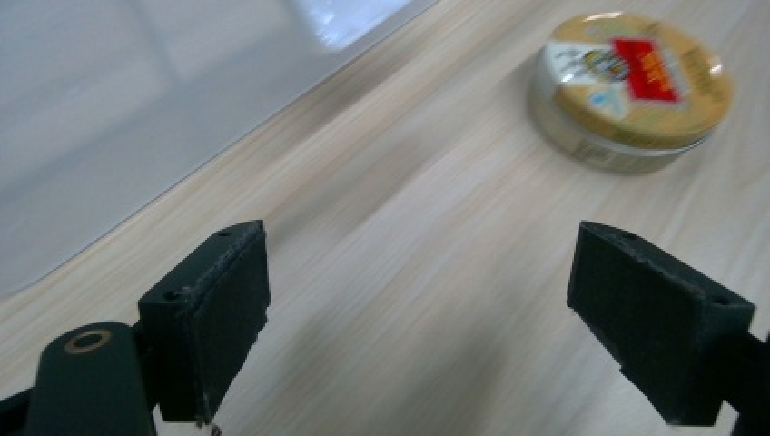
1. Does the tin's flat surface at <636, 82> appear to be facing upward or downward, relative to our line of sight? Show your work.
Normal (right, down, forward): x=0.03, y=-0.47, z=-0.88
Result: Up.
